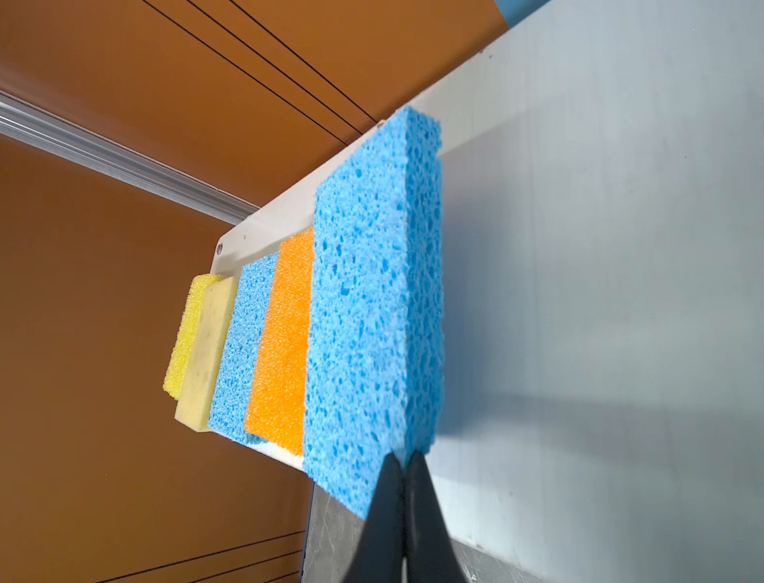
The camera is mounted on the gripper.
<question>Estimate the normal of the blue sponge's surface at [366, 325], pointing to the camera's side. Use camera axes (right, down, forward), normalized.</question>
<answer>[-0.79, -0.10, -0.61]</answer>
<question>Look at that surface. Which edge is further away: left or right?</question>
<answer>Left.</answer>
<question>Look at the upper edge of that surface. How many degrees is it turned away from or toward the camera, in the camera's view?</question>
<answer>Away by 4 degrees.</answer>
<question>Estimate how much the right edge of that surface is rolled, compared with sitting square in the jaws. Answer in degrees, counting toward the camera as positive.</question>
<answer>49</answer>
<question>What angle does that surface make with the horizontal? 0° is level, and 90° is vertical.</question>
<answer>9 degrees.</answer>
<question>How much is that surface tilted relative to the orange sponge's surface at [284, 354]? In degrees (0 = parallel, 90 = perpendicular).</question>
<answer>9 degrees.</answer>
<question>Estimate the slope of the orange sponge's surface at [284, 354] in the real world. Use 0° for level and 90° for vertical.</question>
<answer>1 degree.</answer>
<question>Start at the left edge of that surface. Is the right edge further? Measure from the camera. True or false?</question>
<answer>False.</answer>
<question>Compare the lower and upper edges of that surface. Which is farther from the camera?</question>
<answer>Upper.</answer>
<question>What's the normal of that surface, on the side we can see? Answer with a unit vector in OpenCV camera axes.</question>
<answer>[-0.73, -0.24, -0.64]</answer>
